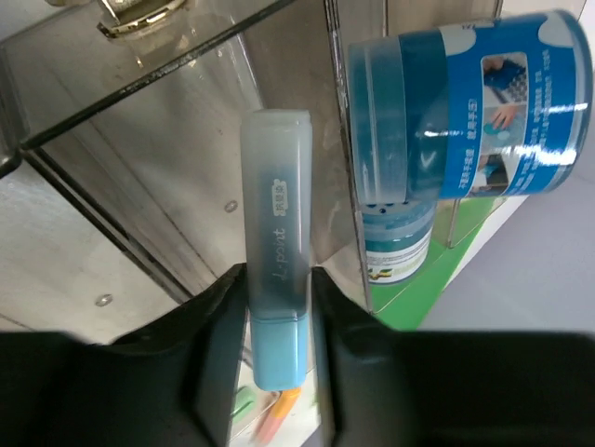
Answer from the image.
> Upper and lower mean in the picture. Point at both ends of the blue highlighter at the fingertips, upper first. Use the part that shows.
(277, 110) and (276, 391)
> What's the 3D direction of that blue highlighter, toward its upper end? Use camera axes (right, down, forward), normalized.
[0.03, -0.90, -0.43]
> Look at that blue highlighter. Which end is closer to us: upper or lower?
upper
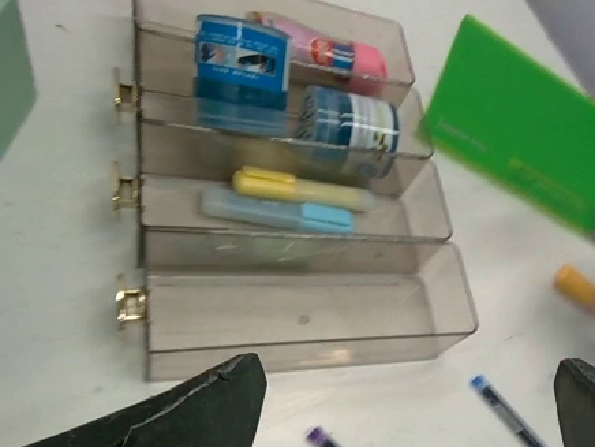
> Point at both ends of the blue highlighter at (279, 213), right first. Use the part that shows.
(353, 225) and (200, 201)
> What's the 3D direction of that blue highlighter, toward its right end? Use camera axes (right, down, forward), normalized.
[0.99, 0.14, 0.09]
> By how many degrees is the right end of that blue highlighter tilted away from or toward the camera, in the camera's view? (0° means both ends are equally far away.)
away by 3 degrees
